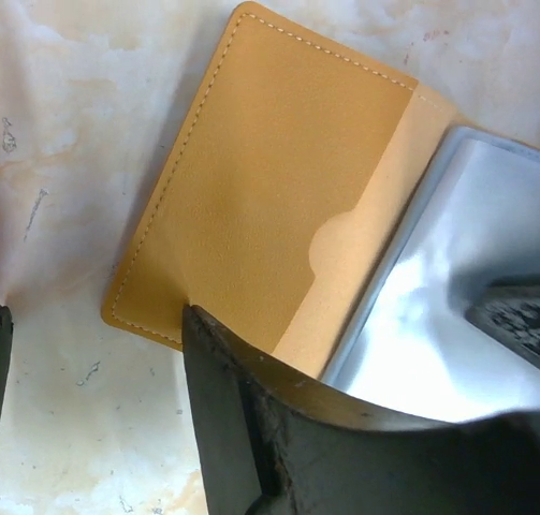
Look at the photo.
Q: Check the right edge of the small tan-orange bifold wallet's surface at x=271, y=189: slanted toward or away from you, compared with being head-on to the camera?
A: Away
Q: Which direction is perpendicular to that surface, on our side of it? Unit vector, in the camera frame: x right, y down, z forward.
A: (0.35, 0.16, -0.92)
